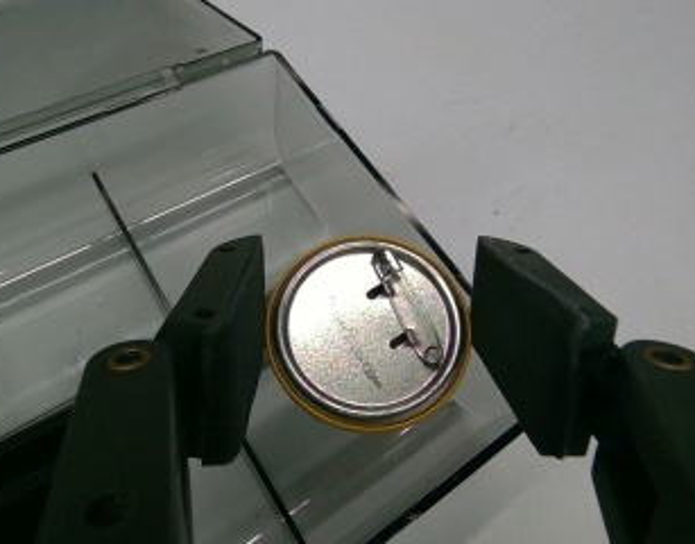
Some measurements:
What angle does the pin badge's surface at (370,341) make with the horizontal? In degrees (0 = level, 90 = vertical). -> 7°.
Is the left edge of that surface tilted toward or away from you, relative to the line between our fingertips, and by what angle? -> 2° toward me.
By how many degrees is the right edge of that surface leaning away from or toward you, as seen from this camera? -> 5° away from me.
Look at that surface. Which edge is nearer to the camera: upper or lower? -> The lower edge.
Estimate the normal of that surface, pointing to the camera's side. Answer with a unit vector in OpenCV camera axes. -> [0.05, -0.36, -0.93]
